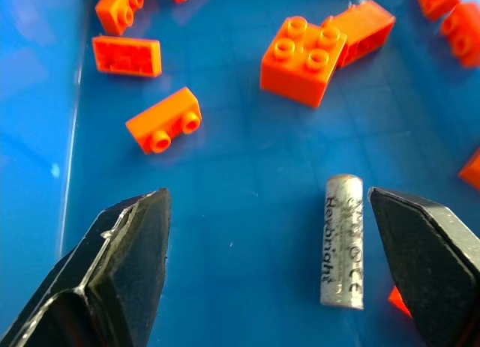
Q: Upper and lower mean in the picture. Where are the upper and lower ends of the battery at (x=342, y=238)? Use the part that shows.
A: (x=344, y=175) and (x=340, y=307)
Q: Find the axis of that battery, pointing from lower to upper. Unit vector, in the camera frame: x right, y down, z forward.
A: [0.17, -0.90, 0.39]
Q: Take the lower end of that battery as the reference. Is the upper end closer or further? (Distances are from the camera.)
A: further
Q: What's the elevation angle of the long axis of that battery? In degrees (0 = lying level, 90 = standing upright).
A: 0 deg
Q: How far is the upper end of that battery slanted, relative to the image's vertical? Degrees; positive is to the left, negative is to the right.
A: -2
